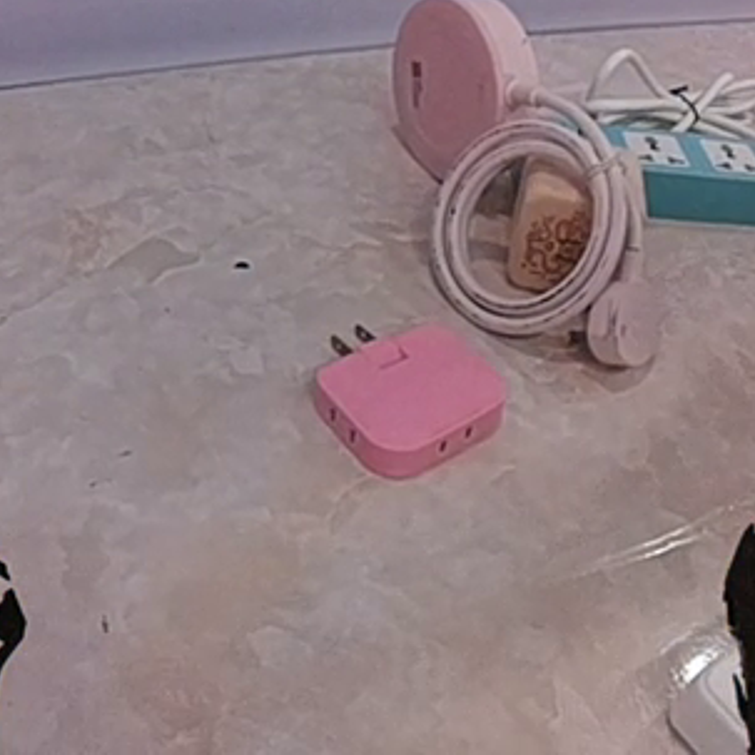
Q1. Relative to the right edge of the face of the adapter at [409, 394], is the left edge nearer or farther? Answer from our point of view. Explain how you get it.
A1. Normal (right, down, forward): x=0.10, y=-0.70, z=-0.70
Result: nearer

